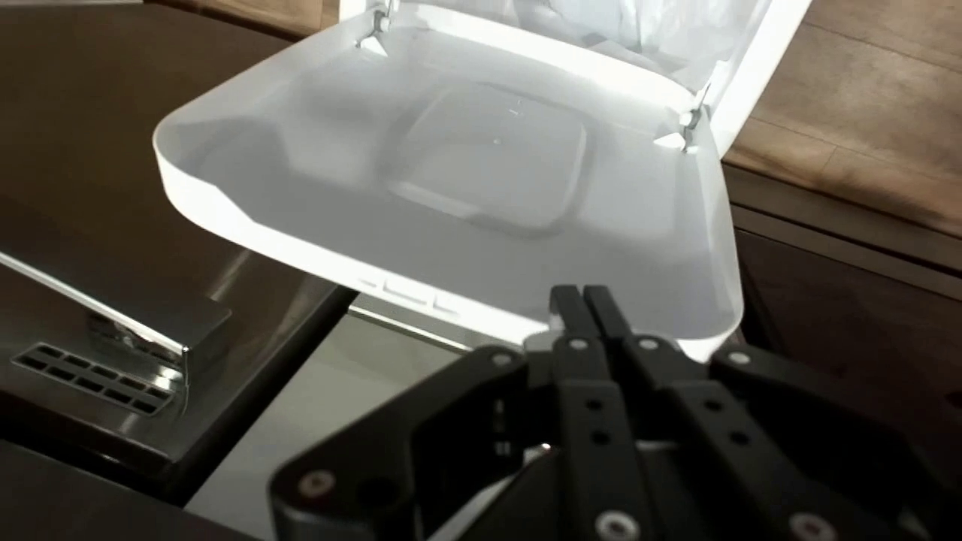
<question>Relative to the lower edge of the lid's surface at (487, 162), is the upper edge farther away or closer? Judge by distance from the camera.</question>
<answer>farther away</answer>
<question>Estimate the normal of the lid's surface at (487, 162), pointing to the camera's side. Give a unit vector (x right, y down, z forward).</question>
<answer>x=0.22, y=-0.73, z=-0.64</answer>
